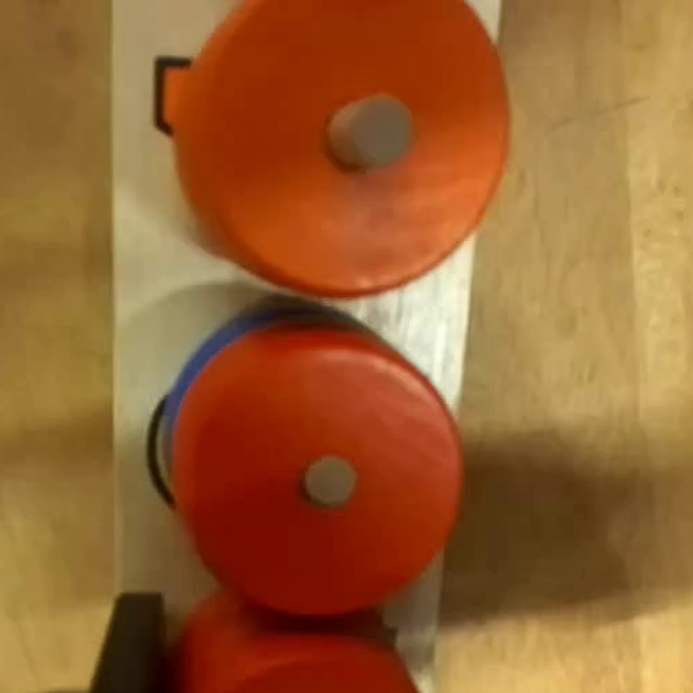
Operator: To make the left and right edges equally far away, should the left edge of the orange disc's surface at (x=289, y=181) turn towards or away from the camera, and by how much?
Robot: turn it 6 deg away from the camera
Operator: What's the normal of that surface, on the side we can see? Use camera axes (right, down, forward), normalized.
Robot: [0.16, 0.21, -0.97]
